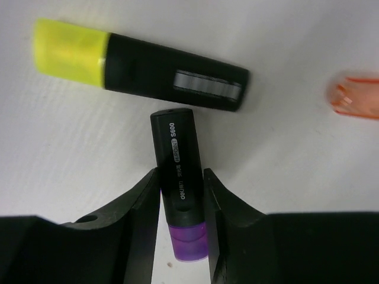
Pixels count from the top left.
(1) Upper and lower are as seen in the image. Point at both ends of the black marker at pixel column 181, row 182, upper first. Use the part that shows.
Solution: column 170, row 109 and column 192, row 261
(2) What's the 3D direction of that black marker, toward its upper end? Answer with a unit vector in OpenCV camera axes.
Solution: (-0.14, -0.98, -0.14)
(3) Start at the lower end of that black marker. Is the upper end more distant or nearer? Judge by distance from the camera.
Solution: nearer
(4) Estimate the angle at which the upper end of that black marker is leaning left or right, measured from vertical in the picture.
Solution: 8° left
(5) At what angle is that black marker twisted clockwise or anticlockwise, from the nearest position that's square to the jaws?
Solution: 9° anticlockwise
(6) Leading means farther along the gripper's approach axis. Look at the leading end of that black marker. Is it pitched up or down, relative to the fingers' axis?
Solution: up
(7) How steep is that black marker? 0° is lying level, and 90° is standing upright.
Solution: 17°
